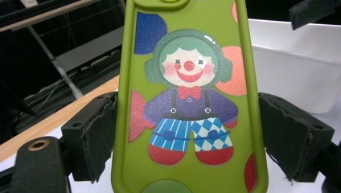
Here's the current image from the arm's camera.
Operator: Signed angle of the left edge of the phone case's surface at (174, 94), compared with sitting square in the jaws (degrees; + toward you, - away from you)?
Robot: 0
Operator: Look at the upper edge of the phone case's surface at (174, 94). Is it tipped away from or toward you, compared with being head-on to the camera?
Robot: Away.
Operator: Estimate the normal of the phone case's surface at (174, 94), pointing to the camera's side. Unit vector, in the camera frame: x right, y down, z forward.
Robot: x=0.00, y=-0.25, z=-0.97
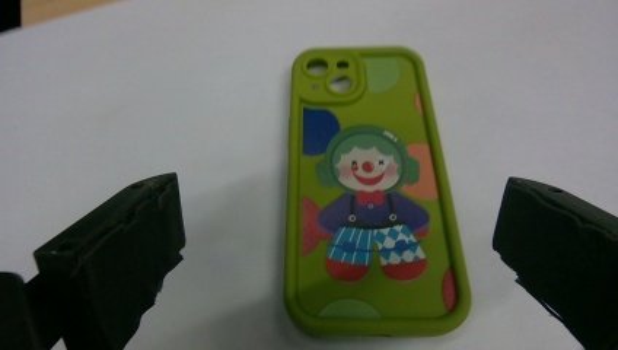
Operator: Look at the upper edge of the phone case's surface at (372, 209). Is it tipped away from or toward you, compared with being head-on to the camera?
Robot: Away.
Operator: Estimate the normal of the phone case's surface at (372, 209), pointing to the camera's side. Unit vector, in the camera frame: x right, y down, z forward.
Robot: x=-0.04, y=-0.42, z=-0.90
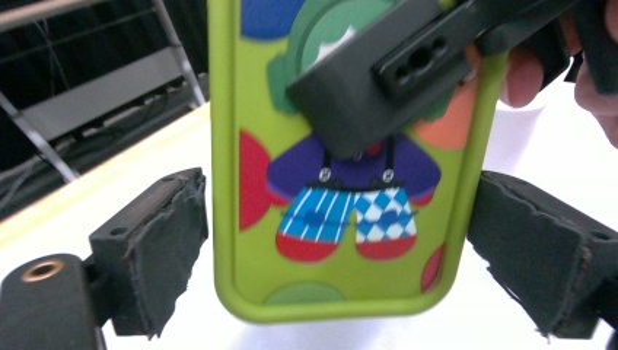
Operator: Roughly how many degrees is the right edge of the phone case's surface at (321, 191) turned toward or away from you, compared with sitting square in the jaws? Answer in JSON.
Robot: {"direction": "away", "degrees": 7}
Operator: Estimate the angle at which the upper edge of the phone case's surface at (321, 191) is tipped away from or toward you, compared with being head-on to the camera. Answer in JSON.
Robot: {"direction": "toward", "degrees": 20}
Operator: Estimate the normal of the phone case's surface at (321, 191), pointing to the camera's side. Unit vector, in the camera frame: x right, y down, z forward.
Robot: x=0.13, y=0.29, z=-0.95
